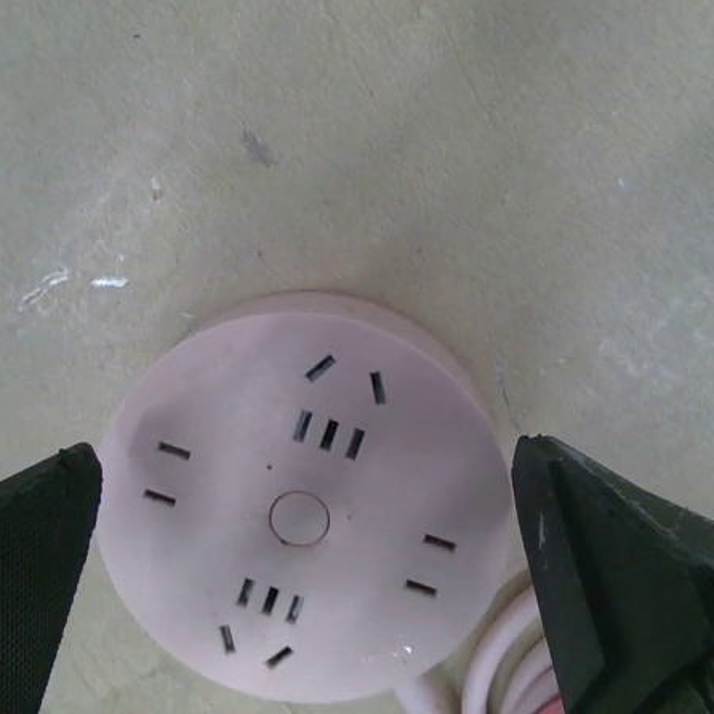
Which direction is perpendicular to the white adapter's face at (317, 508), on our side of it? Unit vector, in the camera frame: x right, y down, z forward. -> (-0.05, 0.23, -0.97)
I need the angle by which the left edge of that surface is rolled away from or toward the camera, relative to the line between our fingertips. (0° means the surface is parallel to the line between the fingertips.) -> 4 degrees away.
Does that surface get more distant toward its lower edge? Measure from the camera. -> Yes.
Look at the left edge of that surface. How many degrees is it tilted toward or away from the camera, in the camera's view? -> 7 degrees away.
